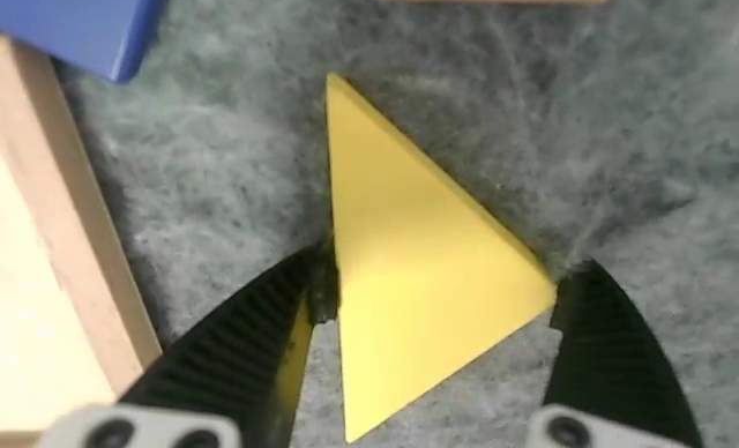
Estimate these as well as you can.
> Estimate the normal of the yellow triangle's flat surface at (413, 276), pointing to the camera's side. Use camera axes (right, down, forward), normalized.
x=-0.05, y=0.53, z=-0.85
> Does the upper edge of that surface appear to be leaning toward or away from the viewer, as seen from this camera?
Toward the viewer
